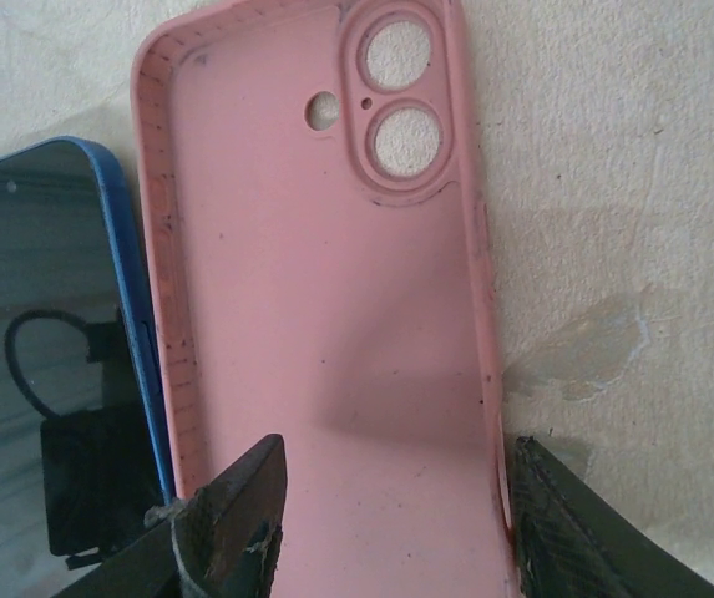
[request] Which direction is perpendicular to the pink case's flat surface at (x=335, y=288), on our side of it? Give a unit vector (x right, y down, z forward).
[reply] (-0.37, 0.07, -0.93)
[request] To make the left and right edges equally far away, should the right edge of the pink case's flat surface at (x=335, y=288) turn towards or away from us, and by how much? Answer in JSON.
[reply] {"turn": "away", "degrees": 24}
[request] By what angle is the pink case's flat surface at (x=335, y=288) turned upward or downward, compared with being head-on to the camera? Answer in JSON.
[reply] {"direction": "down", "degrees": 3}
